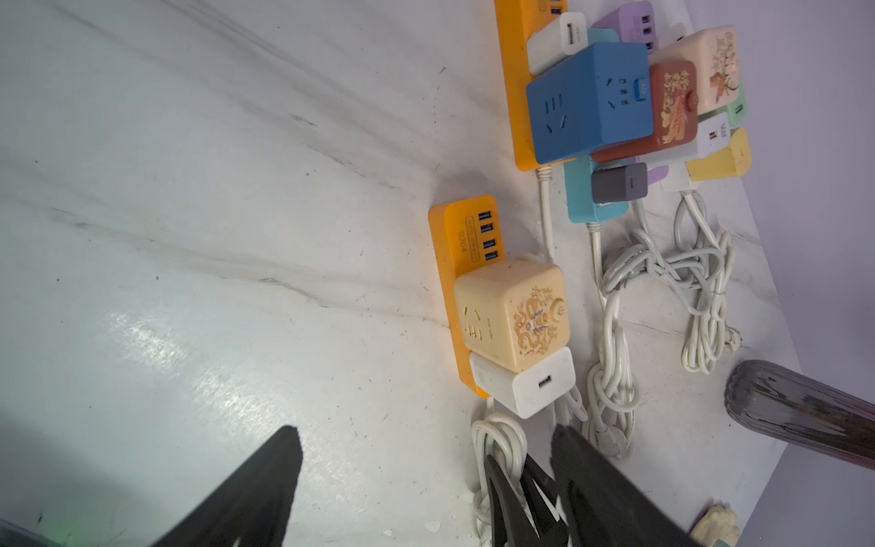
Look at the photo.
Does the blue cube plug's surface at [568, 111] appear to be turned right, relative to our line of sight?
No.
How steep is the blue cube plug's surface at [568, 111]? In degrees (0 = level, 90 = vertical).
85 degrees.
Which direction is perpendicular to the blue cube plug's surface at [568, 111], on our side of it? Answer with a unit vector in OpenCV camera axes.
(-0.86, 0.28, -0.43)
